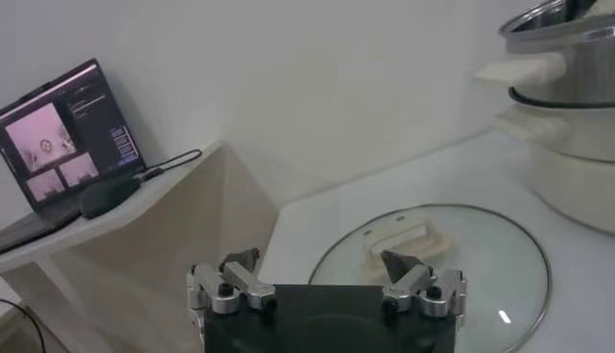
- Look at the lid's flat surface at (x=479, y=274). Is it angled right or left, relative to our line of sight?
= left
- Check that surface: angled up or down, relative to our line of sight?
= up
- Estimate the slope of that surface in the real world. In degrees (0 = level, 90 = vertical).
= 1 degree
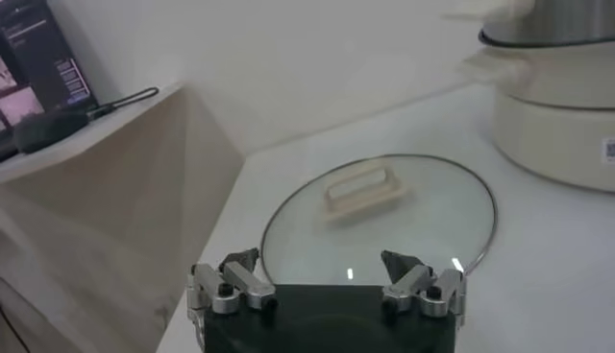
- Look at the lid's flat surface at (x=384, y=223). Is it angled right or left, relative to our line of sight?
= left
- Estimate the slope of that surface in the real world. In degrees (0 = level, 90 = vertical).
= 1 degree
